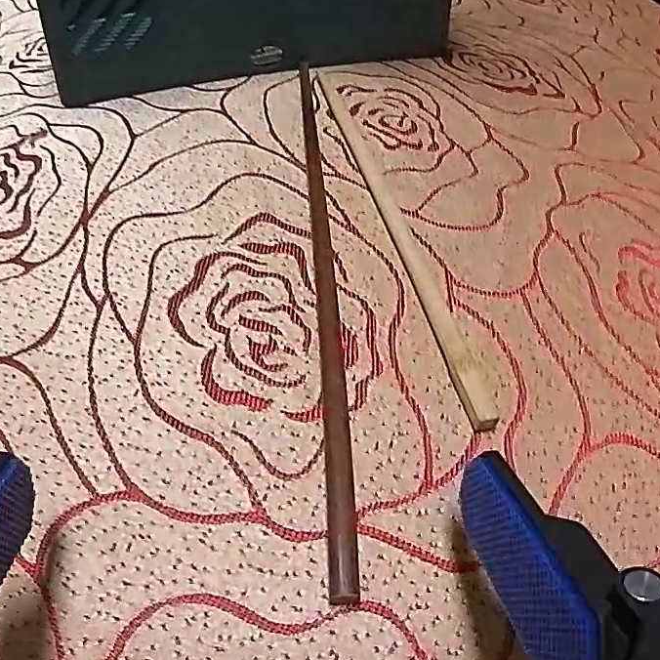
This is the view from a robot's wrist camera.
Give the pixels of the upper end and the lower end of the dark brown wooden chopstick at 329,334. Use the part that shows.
302,63 and 345,605

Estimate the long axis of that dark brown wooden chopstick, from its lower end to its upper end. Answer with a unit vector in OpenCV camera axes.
(-0.06, -0.76, 0.65)

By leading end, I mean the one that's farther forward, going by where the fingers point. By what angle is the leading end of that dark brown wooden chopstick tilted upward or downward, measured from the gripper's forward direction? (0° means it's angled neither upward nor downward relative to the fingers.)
31° up

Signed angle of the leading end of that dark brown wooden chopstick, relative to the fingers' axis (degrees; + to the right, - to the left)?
3

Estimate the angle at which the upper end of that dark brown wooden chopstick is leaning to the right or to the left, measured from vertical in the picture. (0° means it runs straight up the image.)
5° left

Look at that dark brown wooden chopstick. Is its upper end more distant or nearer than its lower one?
more distant

